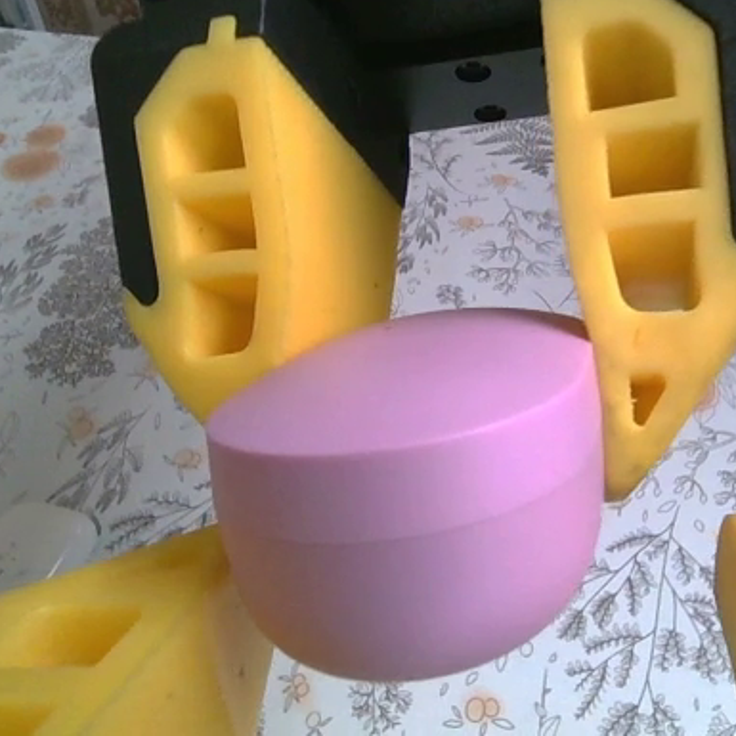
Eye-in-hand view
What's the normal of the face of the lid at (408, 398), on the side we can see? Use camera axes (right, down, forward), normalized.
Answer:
x=-0.17, y=-0.93, z=-0.31
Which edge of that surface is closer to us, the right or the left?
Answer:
right
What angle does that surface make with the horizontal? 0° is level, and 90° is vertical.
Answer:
31°
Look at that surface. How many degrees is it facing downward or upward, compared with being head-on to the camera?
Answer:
up by 69°
